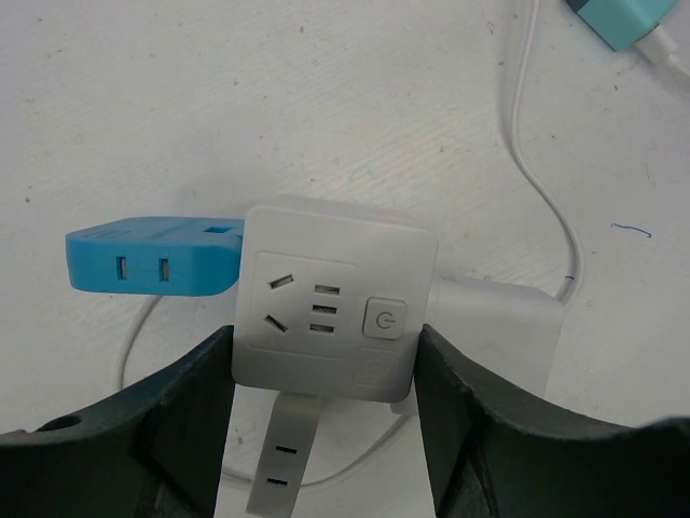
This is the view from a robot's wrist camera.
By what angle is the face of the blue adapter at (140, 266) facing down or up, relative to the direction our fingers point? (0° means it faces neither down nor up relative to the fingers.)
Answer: up by 36 degrees
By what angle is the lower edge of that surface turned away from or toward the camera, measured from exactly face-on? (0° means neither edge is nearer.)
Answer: away by 14 degrees
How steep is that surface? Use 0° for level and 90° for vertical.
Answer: 14 degrees
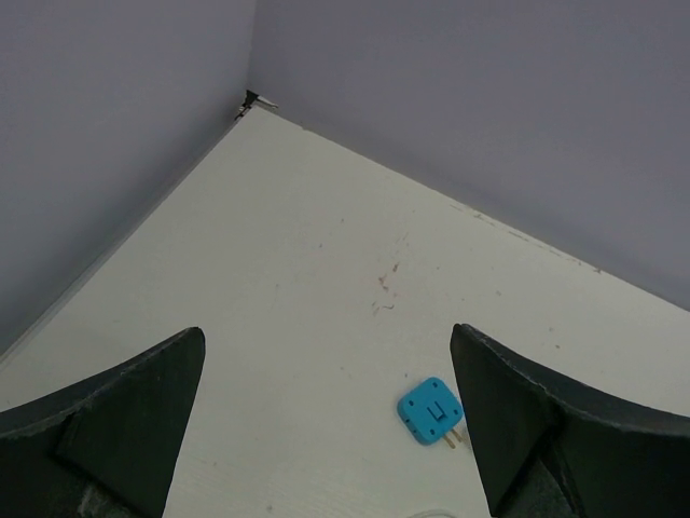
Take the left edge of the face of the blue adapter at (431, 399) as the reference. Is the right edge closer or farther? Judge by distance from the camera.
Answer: farther
